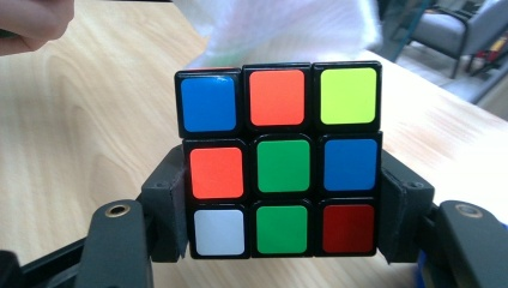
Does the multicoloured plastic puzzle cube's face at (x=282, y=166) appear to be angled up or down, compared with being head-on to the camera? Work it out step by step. Normal (right, down, forward): x=-0.03, y=0.17, z=-0.99
Result: Down.
